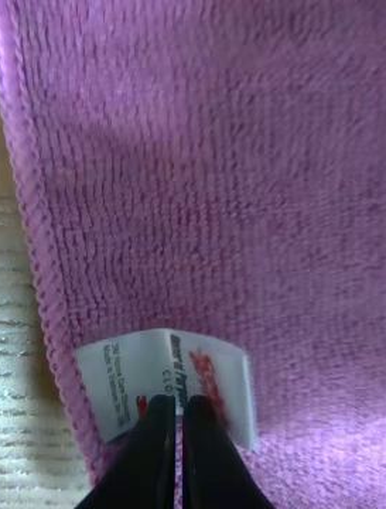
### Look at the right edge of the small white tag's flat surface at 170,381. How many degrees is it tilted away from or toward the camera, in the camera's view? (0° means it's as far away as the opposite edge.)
Away from the camera by 3 deg.

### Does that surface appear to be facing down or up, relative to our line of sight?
Down.

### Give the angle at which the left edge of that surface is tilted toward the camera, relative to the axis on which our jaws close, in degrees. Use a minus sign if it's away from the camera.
4

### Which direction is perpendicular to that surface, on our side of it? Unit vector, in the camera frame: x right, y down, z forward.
[0.09, 0.17, -0.98]

